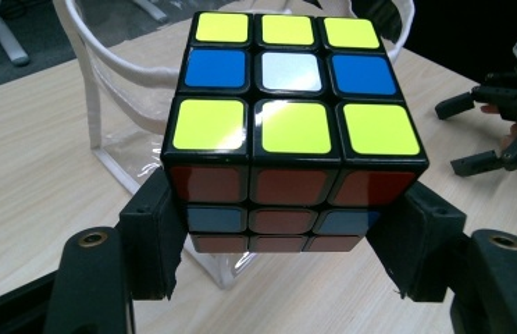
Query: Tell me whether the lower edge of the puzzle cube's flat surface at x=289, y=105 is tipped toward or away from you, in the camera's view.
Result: Toward
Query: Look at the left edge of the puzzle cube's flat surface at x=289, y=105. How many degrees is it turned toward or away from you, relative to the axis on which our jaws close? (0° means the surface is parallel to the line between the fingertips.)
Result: Toward by 2 degrees
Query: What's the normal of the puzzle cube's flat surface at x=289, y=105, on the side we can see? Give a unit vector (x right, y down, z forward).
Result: x=0.06, y=-0.49, z=-0.87
